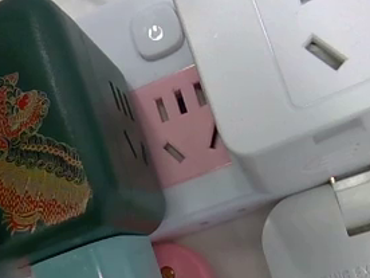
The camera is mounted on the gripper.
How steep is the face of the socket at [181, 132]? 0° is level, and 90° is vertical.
7°.
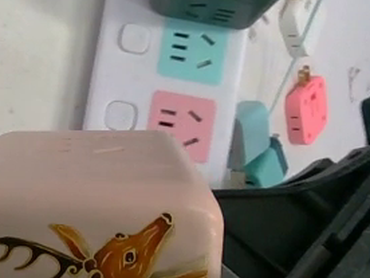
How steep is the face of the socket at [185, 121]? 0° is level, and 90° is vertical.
52°.
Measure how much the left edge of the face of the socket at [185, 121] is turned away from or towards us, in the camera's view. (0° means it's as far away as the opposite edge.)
Towards us by 4°.
